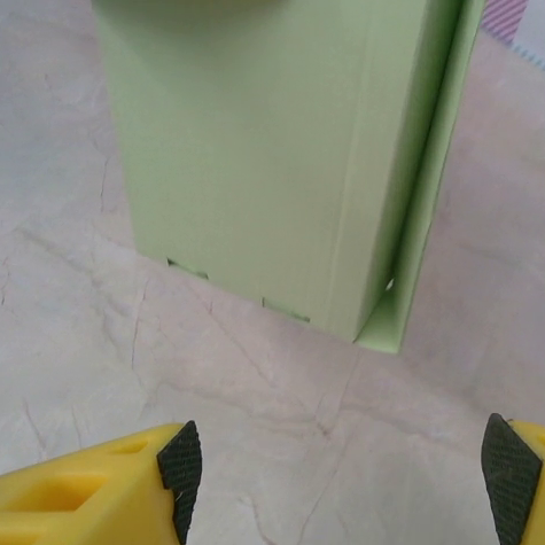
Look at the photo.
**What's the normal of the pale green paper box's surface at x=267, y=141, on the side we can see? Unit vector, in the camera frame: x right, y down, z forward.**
(-0.50, 0.54, -0.68)

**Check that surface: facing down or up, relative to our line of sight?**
Down

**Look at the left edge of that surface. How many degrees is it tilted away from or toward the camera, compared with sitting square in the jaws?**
23° away

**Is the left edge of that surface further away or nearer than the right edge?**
Further away

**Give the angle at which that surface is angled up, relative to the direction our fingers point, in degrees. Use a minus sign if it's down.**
-10

